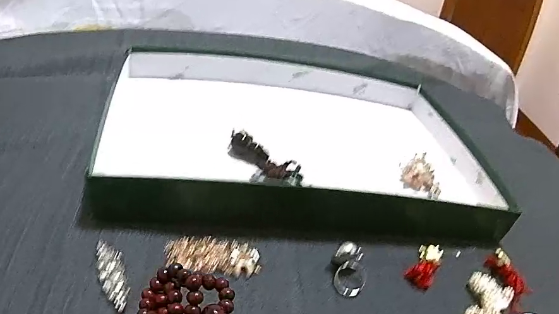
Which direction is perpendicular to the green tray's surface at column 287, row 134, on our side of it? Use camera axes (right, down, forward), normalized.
[0.23, -0.80, -0.55]
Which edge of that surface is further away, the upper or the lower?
The upper edge
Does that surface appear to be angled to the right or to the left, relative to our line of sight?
To the right
